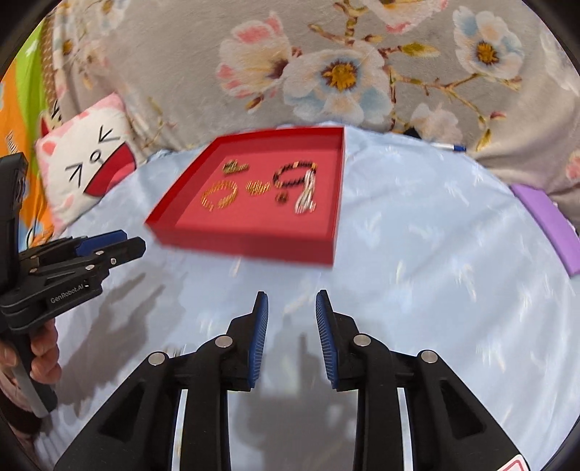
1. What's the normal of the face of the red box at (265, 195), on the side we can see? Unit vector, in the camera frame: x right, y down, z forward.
[-0.16, -0.63, -0.76]
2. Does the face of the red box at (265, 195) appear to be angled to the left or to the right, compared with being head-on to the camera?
to the left
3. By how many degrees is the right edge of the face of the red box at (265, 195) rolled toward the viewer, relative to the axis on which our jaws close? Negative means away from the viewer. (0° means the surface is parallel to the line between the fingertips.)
9
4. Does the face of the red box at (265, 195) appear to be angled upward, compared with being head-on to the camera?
yes
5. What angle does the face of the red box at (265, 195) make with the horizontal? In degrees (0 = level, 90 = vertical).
6°
